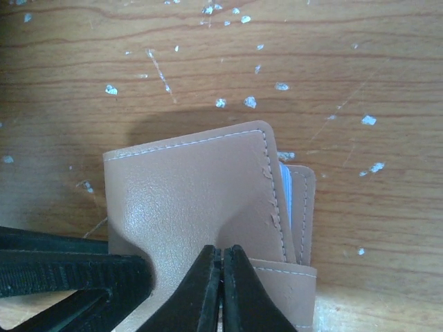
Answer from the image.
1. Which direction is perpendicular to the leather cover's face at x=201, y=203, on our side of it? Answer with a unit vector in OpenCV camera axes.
x=-0.21, y=0.05, z=-0.98
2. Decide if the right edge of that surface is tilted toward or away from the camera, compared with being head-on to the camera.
Toward the camera
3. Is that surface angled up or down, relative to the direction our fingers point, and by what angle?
25 degrees up
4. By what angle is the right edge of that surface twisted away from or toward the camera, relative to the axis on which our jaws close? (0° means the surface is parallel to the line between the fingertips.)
11 degrees toward the camera
